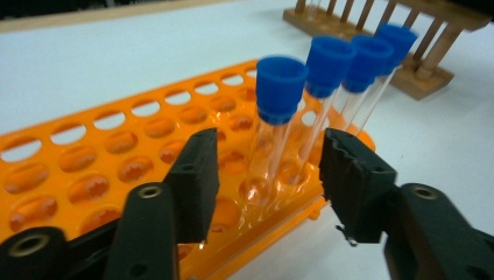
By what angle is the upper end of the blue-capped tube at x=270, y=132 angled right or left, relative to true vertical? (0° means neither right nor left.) 1 deg right.
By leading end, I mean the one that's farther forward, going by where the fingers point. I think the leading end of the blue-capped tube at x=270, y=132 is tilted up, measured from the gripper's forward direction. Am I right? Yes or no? No.
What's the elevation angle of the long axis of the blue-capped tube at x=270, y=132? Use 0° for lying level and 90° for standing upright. 86 deg.
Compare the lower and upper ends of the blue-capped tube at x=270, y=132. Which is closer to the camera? Upper.
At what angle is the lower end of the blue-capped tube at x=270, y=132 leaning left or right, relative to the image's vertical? 13 deg left.
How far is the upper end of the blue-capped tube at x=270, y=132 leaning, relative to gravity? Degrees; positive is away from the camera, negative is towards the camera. -4
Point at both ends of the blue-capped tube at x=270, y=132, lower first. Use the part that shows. x=254, y=206 and x=287, y=57
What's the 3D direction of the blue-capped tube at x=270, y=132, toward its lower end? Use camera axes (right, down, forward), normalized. (-0.07, 0.63, 0.77)
